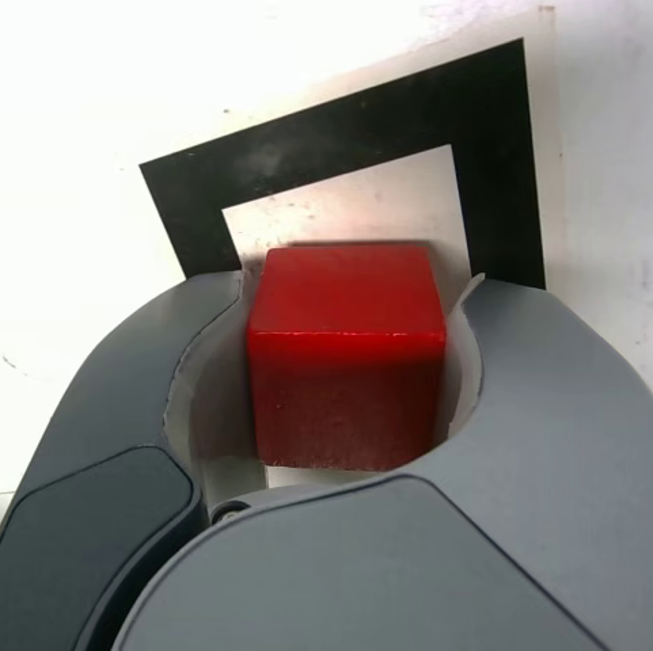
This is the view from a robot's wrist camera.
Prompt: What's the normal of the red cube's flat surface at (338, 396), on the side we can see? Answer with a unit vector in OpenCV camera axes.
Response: (-0.05, 0.51, -0.86)

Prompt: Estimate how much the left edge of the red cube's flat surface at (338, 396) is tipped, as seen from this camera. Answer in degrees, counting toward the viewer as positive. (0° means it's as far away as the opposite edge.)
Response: -3

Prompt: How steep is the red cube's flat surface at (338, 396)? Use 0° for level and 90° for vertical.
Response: 1 degree

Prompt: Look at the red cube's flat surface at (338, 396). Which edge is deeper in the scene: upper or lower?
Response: lower

